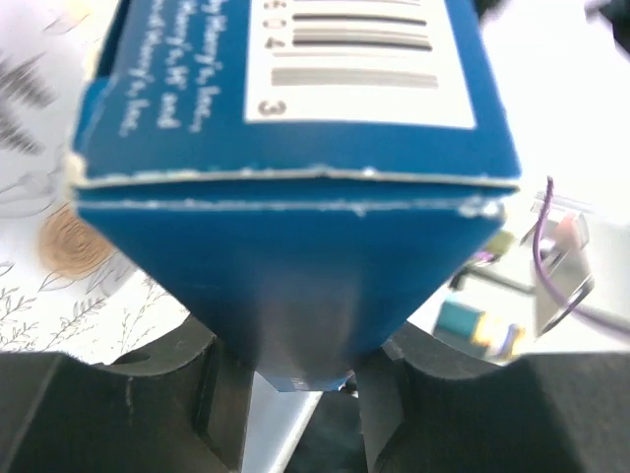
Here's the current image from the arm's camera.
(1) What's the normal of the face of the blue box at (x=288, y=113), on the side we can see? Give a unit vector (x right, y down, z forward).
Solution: [0.02, -0.38, -0.93]
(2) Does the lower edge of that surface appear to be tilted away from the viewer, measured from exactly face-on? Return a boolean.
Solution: false
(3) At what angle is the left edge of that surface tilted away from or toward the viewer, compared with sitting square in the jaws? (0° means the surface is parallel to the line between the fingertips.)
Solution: 0 degrees
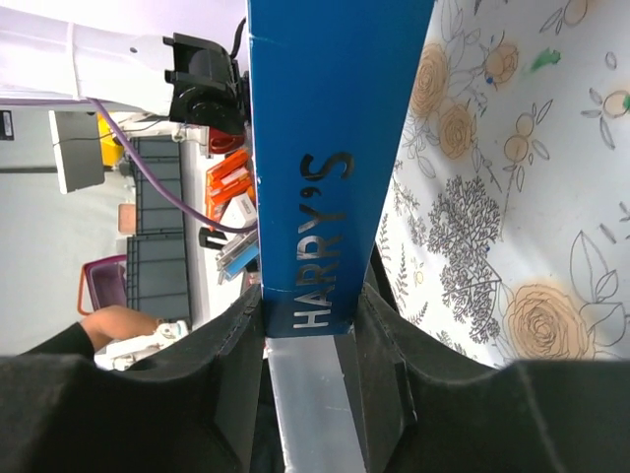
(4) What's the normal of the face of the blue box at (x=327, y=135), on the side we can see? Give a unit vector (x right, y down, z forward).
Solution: [0.11, 0.70, -0.71]
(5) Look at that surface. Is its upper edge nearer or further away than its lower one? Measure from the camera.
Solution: nearer
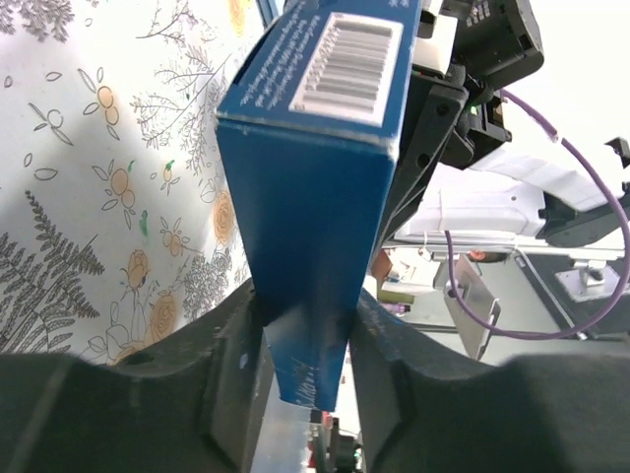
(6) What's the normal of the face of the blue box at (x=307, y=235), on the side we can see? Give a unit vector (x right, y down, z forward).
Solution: [-0.15, 0.79, -0.59]
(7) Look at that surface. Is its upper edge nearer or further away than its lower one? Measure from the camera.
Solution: nearer
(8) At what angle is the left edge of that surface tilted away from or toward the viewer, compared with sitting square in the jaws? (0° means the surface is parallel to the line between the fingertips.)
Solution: away by 9 degrees
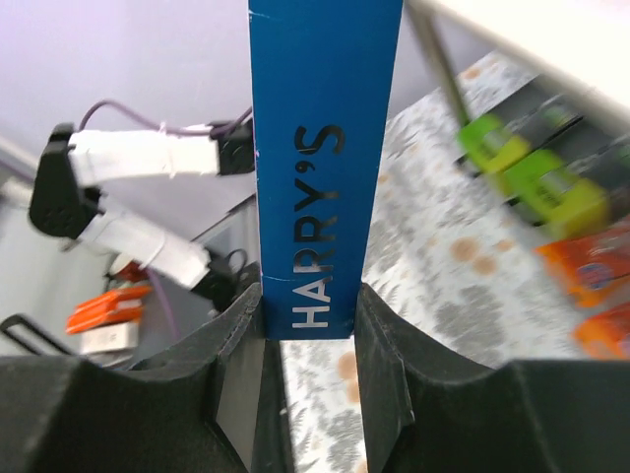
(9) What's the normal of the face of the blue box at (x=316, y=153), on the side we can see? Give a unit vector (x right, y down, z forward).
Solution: [0.04, 0.58, -0.82]
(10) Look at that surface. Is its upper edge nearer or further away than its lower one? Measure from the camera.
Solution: nearer
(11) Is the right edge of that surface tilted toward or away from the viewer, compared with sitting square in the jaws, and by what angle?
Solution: away by 2 degrees
